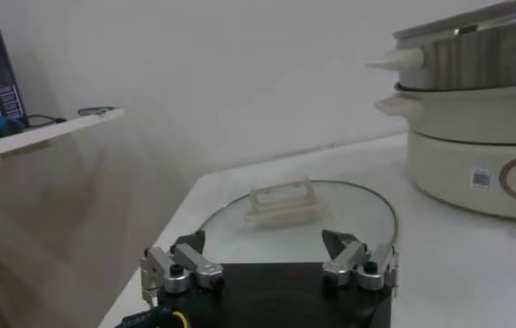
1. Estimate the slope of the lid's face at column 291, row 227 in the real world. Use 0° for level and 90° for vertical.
0°
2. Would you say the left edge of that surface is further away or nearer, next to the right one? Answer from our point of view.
further away
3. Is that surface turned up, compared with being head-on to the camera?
yes
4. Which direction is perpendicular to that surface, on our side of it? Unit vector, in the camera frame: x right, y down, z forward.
[-0.23, -0.93, -0.30]
